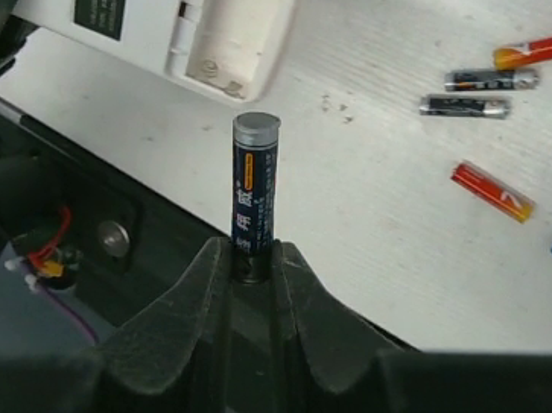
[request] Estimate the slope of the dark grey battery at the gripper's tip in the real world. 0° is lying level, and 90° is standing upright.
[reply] 15 deg
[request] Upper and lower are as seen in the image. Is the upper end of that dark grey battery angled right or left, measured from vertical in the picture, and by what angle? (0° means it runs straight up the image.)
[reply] 3 deg right
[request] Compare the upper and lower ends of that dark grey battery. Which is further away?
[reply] Lower
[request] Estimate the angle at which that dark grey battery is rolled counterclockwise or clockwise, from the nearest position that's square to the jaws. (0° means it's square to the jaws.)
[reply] 2 deg clockwise
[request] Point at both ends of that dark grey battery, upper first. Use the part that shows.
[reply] (257, 112) and (250, 281)
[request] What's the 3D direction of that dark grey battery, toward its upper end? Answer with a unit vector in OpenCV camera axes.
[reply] x=0.06, y=-0.75, z=-0.66
